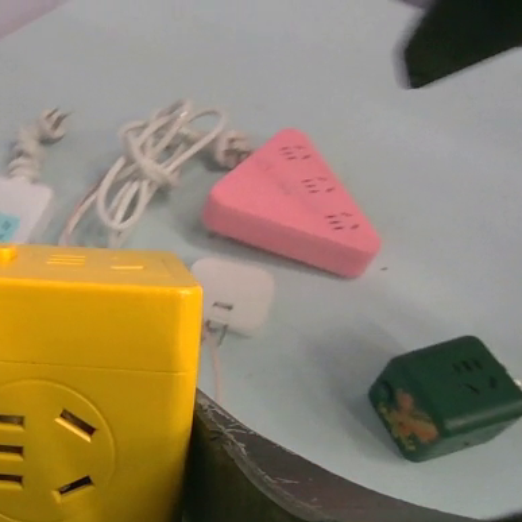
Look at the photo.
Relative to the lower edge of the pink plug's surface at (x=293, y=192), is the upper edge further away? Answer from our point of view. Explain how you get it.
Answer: Normal (right, down, forward): x=0.31, y=-0.66, z=-0.69
Result: Yes
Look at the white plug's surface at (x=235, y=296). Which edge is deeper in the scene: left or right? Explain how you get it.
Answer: Normal (right, down, forward): x=0.16, y=-0.57, z=-0.80
Result: Right
